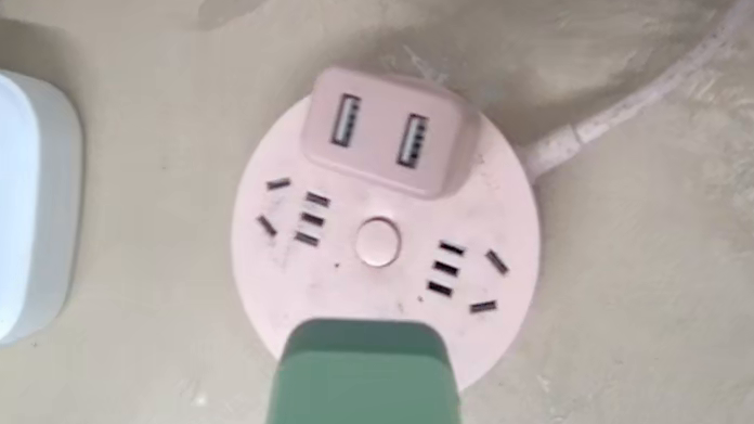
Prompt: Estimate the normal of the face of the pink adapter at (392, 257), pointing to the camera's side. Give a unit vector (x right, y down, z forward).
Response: (-0.22, 0.05, -0.98)

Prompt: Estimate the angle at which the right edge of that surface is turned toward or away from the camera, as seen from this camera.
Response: 11° toward.

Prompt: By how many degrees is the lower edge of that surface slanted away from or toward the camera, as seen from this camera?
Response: 6° away.

